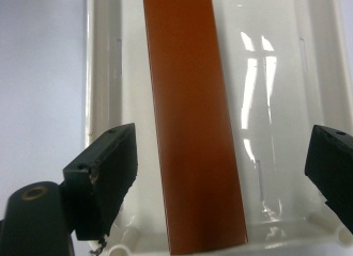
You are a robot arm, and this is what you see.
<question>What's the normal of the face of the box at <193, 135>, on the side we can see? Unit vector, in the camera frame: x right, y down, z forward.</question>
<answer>x=-0.01, y=-0.13, z=-0.99</answer>
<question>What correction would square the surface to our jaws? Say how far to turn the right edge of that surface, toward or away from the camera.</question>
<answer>turn it 4° toward the camera</answer>
